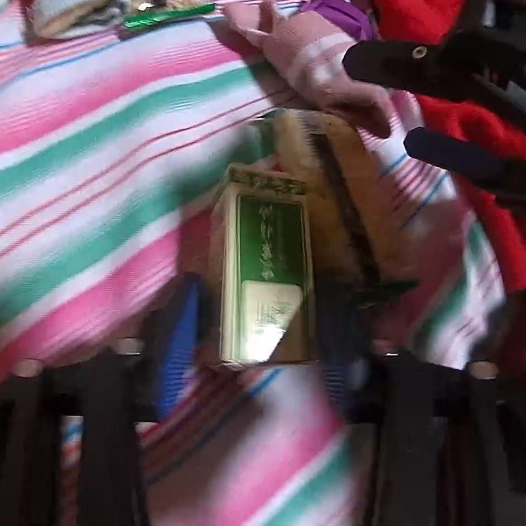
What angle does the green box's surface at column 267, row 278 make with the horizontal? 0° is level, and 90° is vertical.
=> 8°.
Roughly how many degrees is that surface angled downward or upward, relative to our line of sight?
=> 15° upward.
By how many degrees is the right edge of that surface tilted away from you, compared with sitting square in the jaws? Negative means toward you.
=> 13
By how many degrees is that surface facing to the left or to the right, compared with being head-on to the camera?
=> 16° to the right.
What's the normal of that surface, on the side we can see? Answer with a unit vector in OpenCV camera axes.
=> [0.25, -0.29, -0.92]
